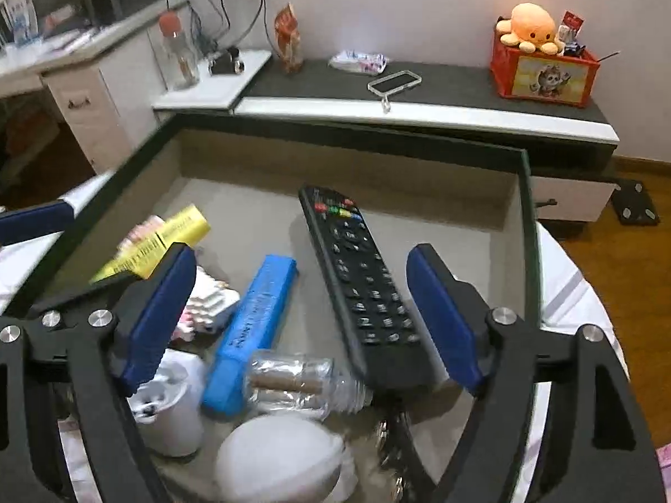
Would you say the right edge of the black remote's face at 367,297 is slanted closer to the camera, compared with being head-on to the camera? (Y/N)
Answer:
N
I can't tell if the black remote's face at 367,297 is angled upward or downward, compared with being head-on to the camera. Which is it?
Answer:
Up
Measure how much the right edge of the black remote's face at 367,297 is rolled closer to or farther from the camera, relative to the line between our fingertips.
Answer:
12° farther
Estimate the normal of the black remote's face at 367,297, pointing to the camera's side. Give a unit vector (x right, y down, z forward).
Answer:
(0.27, -0.72, -0.64)
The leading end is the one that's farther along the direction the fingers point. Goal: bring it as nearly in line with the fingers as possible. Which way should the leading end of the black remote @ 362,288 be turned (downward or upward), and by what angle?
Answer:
Turn it 14° down
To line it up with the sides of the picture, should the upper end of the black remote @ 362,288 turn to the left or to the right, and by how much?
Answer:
Turn it 21° right
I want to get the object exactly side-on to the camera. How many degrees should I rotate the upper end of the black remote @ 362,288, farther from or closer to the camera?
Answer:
Turn it 41° closer to the camera
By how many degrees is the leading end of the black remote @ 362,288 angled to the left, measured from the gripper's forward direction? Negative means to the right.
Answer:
9
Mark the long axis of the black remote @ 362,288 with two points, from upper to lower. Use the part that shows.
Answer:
320,179 and 403,396
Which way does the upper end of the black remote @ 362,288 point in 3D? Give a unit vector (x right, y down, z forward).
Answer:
(-0.24, -0.69, 0.68)
